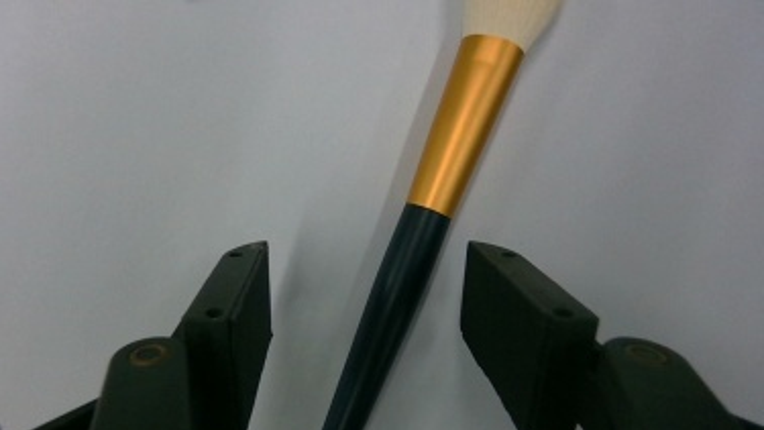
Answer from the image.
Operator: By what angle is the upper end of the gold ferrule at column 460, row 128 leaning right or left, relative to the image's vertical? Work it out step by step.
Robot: Ends: upper column 497, row 37; lower column 426, row 209
Result: 22 deg right
